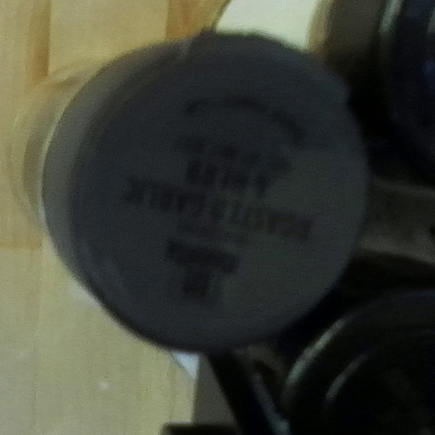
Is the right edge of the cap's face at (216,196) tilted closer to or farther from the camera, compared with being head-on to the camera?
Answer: Farther
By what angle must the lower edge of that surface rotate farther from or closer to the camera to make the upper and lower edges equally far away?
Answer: Turn it closer to the camera by 2 degrees
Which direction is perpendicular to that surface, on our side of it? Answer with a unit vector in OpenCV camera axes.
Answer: x=0.22, y=0.05, z=-0.97
